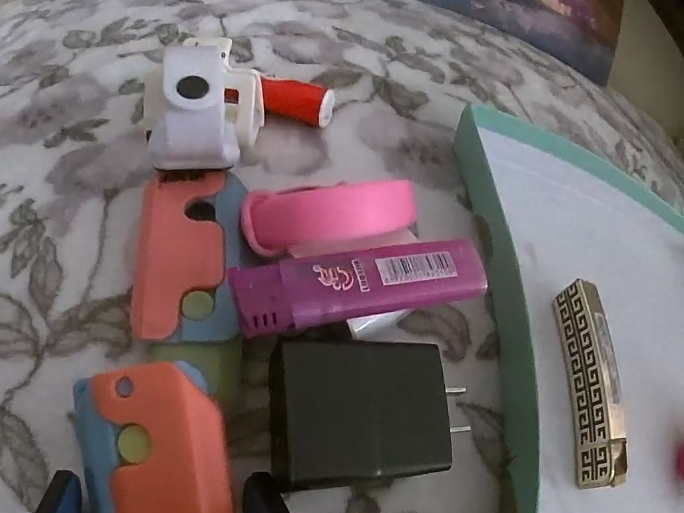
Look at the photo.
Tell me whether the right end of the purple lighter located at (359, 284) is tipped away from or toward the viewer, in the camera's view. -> away from the viewer
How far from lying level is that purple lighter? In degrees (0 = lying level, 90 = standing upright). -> 0 deg
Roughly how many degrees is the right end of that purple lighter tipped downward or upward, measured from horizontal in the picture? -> upward by 10 deg
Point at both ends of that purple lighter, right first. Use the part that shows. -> (483, 263) and (233, 308)
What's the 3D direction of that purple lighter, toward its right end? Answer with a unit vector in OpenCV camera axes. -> [0.92, -0.18, 0.34]
